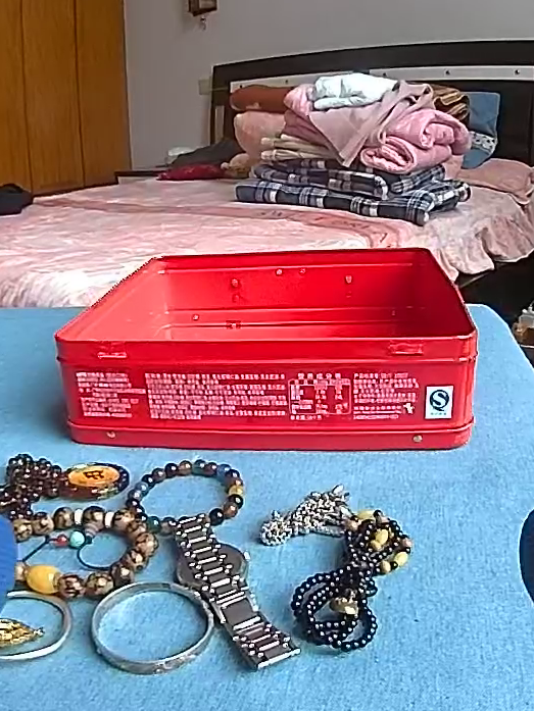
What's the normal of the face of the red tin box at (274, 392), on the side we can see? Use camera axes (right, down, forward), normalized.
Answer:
x=-0.12, y=0.36, z=-0.92
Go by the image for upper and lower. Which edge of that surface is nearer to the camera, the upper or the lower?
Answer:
the upper edge
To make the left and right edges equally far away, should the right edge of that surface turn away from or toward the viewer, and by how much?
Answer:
turn it 7° away from the viewer
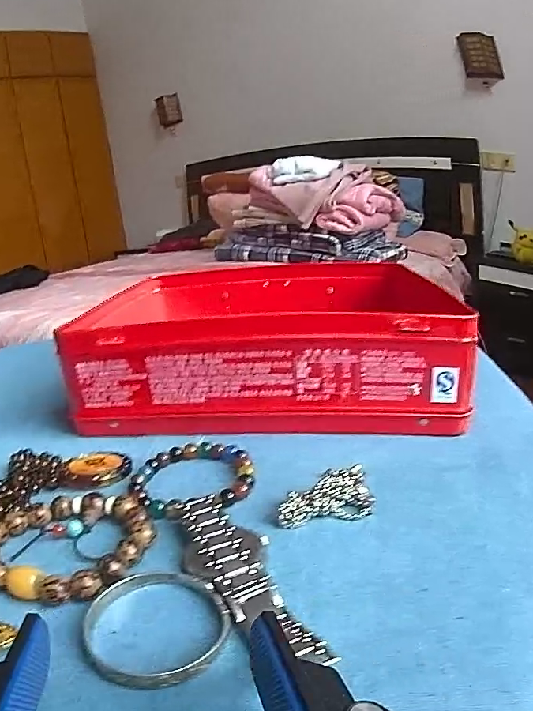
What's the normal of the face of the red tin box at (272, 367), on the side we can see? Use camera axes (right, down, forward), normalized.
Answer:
x=-0.06, y=0.28, z=-0.96
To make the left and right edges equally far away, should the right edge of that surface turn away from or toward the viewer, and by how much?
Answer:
turn it 3° away from the viewer
